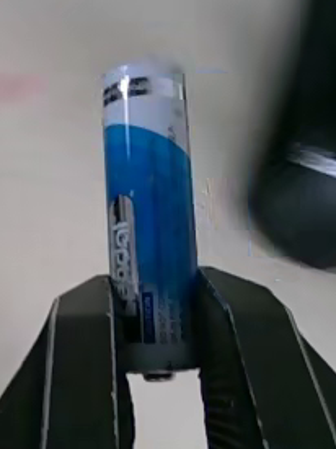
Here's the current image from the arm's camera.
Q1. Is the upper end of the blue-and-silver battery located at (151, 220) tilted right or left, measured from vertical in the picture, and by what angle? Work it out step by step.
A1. Ends: upper (139, 62); lower (163, 376)
Result: 4° left.

